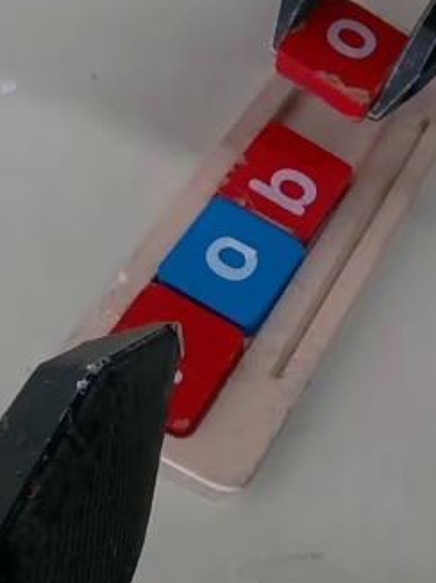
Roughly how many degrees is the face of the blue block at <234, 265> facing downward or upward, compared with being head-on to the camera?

27 deg upward

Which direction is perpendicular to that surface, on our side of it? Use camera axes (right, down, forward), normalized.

(-0.01, -0.42, -0.91)

